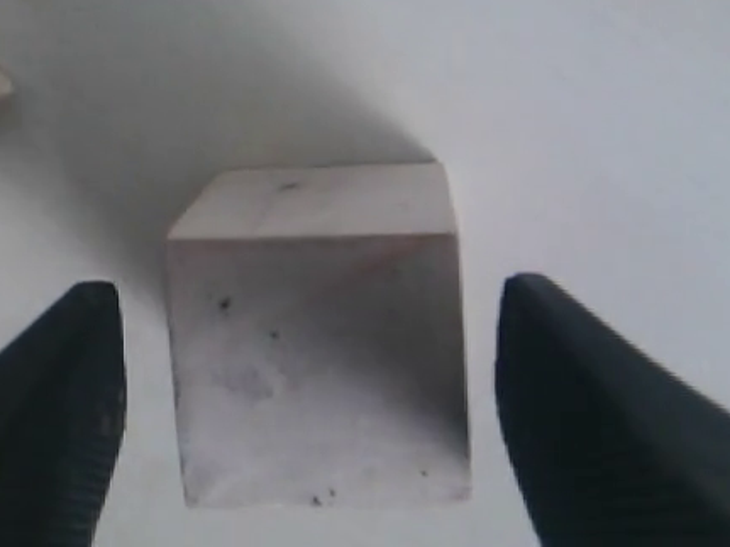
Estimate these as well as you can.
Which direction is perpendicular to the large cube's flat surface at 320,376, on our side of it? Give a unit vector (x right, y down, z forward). [-0.05, 0.32, -0.95]
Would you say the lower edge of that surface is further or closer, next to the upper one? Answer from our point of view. Further.
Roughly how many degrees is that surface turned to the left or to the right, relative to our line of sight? 6° left.
